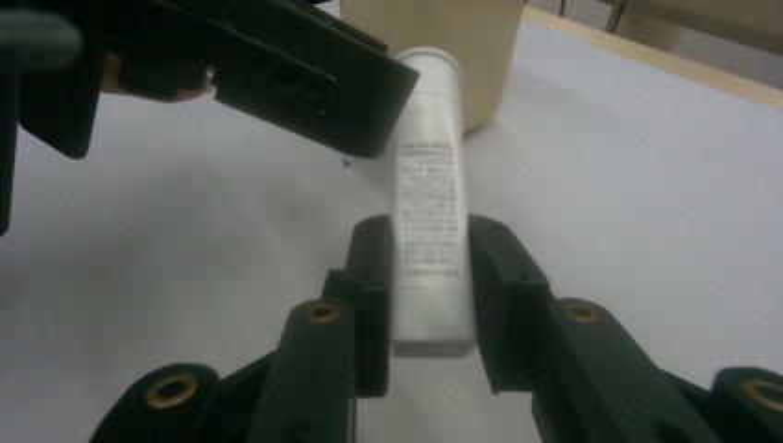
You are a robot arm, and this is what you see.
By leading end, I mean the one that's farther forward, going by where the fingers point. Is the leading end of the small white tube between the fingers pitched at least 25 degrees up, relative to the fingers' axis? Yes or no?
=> Yes
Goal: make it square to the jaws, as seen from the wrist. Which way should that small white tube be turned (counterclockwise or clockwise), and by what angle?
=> Turn it counterclockwise by 3 degrees
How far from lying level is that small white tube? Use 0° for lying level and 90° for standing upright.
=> 19 degrees
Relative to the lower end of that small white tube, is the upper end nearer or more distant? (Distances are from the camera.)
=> More distant
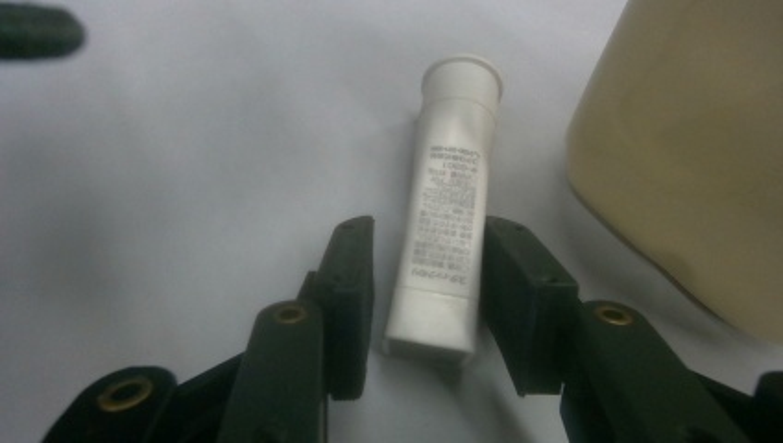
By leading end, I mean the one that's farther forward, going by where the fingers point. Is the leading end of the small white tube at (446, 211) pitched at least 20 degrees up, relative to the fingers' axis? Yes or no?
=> Yes
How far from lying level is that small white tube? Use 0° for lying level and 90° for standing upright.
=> 3 degrees
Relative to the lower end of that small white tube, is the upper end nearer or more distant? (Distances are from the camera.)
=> More distant
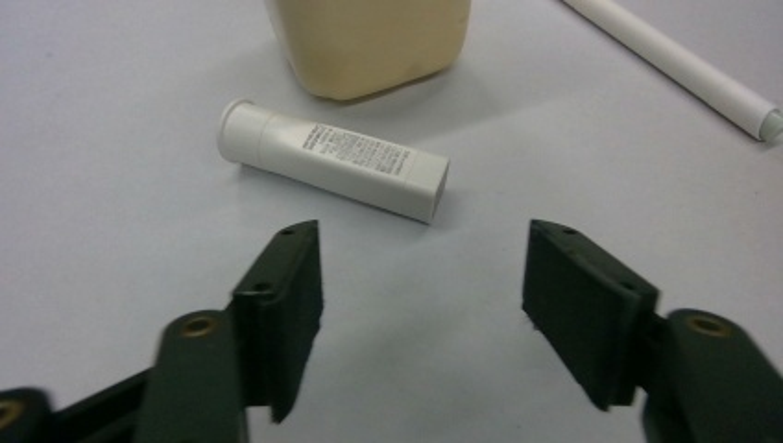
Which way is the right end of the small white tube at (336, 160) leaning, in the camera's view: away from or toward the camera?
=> Toward the camera
